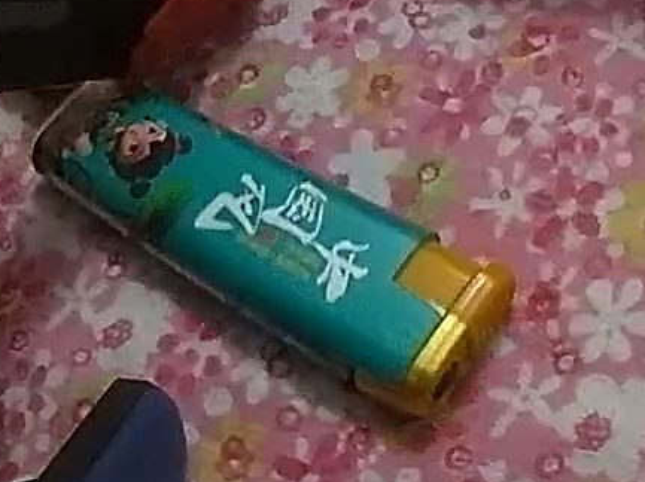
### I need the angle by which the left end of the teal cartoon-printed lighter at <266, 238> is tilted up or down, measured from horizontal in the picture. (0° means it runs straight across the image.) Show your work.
Ends: left <60, 100>; right <479, 367>
Result: 33 deg up

